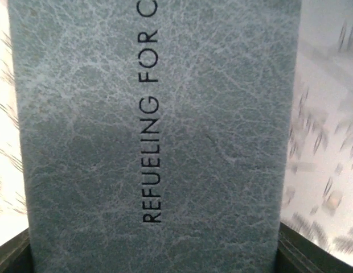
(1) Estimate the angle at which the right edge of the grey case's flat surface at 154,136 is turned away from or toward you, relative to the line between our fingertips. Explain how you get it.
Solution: Normal (right, down, forward): (0.07, 0.18, -0.98)
Line between the fingertips: (1.00, -0.01, 0.07)
Result: 0 degrees
